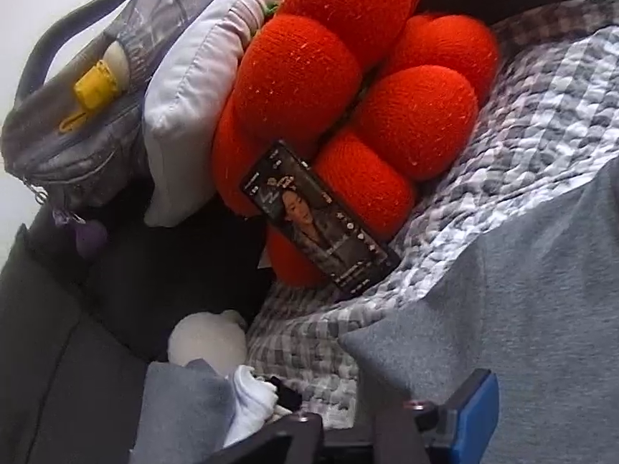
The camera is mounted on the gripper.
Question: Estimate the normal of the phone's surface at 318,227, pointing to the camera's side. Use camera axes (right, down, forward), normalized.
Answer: [-0.40, 0.49, -0.77]

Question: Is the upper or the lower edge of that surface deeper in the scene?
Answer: the lower edge

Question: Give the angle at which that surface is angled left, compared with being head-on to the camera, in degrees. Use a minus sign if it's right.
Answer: 26

